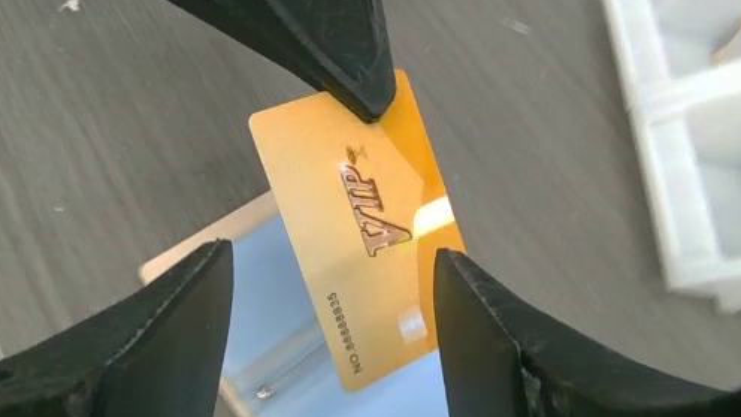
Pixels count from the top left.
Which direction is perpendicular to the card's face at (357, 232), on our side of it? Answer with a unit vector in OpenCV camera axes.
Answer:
[0.40, -0.07, -0.91]
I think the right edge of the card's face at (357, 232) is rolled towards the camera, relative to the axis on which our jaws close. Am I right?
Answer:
No.
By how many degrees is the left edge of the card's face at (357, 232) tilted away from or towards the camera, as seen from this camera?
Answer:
Towards the camera by 22 degrees.
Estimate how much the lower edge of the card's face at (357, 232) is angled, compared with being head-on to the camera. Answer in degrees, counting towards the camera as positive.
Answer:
2
